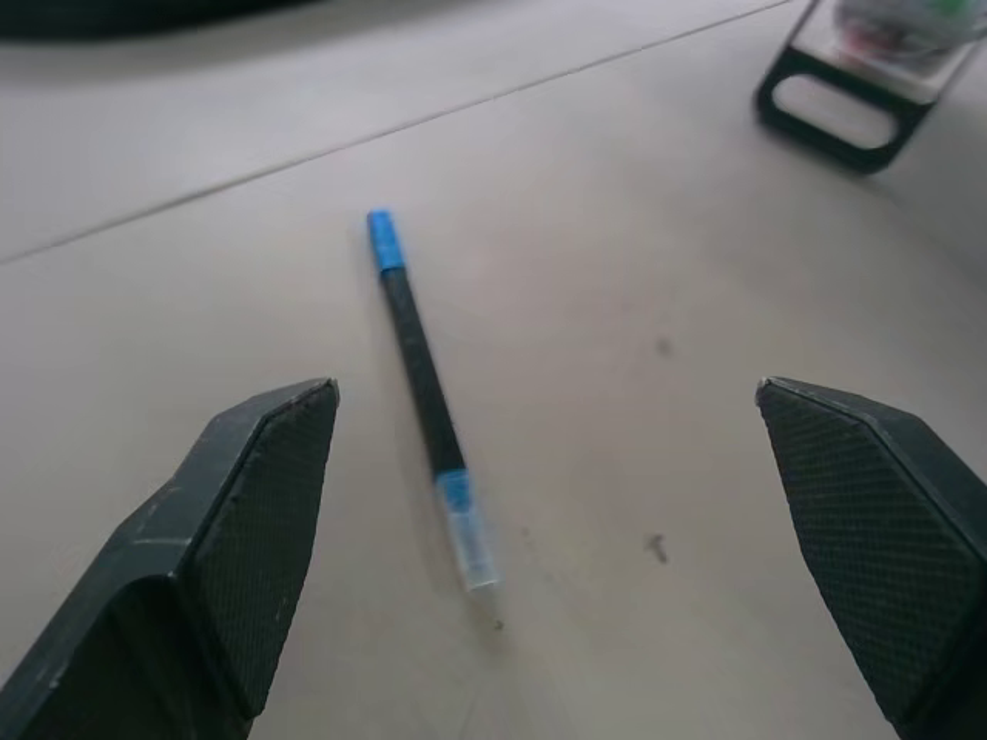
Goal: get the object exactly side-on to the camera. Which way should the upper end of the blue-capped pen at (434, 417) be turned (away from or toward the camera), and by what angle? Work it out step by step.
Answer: Ends: upper (376, 211); lower (495, 628)
Axis, lower to upper (right, down, forward): x=-0.29, y=-0.82, z=0.50
Result: turn it toward the camera by 31°
